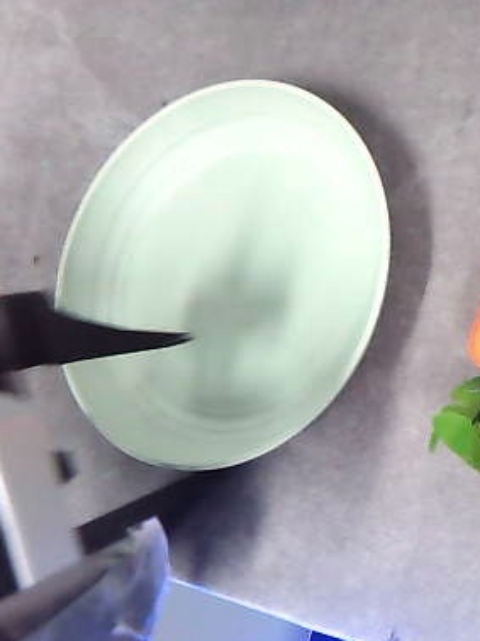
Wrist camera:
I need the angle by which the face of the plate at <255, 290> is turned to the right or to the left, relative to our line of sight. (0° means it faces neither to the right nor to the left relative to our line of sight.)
37 degrees to the left.
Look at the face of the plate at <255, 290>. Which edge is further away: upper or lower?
The upper edge.
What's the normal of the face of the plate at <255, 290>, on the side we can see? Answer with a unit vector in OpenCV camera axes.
x=-0.60, y=-0.22, z=-0.77
